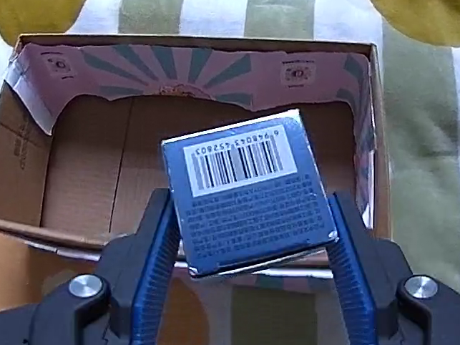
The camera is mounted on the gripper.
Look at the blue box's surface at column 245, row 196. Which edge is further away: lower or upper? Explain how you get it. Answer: Normal (right, down, forward): x=-0.08, y=-0.24, z=-0.97
Result: upper
